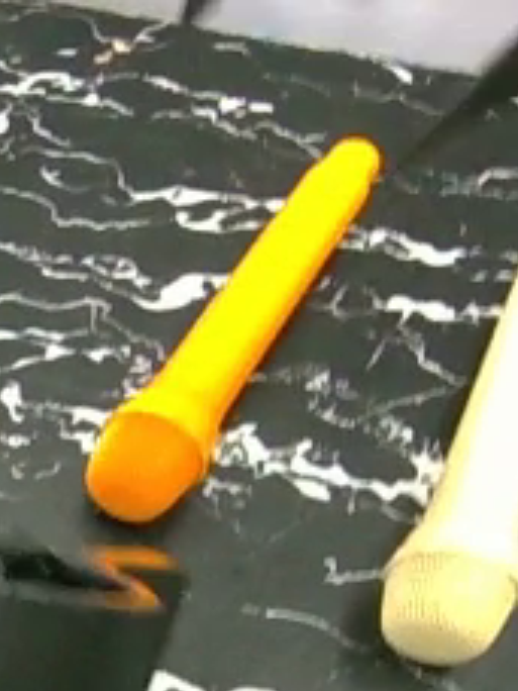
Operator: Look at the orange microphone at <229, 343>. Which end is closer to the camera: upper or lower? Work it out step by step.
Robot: Ends: upper <370, 143>; lower <109, 514>
Axis, lower to upper (right, down, forward): x=0.37, y=-0.60, z=0.71
Result: Lower
